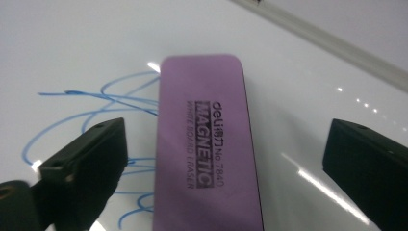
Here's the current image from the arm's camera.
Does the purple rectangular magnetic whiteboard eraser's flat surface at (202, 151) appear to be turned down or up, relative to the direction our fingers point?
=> Up.
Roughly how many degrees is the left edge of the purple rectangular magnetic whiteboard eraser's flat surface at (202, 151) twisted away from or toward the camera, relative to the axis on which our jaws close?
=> Away by 1°.
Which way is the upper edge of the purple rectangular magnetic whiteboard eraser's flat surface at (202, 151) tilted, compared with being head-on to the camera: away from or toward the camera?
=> Away.
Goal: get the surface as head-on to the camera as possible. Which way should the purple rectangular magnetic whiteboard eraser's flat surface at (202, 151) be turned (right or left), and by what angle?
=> Turn it right by 1°.
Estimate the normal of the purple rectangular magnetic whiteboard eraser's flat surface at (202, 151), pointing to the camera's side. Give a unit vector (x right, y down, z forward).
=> (-0.01, -0.38, -0.92)
